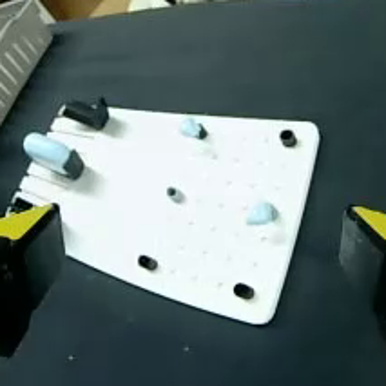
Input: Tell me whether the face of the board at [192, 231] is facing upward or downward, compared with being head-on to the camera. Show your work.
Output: Normal (right, down, forward): x=-0.41, y=-0.39, z=-0.82
Result: Upward.
